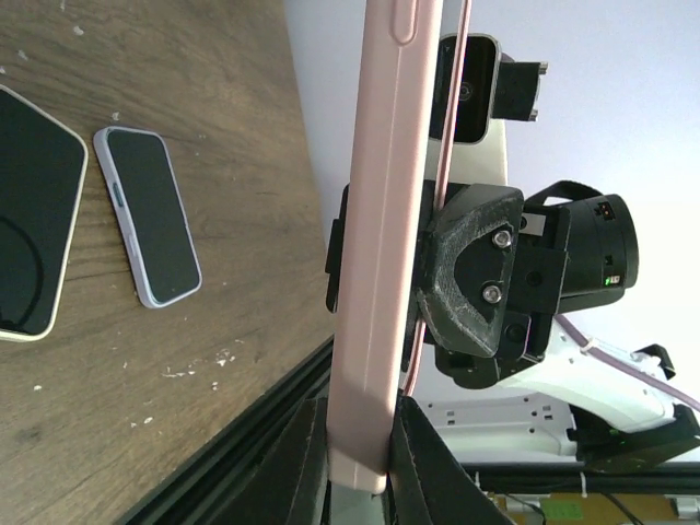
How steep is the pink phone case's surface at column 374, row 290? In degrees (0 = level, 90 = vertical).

77°

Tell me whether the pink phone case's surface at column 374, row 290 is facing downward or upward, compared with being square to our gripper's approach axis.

upward

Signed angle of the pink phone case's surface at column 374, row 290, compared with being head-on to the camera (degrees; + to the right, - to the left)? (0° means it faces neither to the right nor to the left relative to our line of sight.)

0

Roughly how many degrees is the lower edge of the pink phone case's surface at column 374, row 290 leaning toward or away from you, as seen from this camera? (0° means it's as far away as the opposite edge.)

10° away from me

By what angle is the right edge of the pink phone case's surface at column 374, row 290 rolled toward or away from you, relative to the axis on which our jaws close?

2° toward me

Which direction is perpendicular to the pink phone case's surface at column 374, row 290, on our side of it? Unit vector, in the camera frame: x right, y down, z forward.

x=-0.05, y=0.11, z=-0.99

